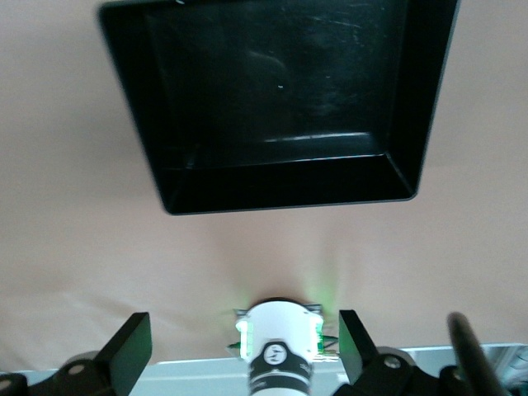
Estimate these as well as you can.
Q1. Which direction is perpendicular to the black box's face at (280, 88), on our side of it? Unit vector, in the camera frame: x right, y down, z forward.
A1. (-0.03, 0.60, -0.80)

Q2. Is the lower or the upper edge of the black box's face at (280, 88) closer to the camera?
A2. Upper

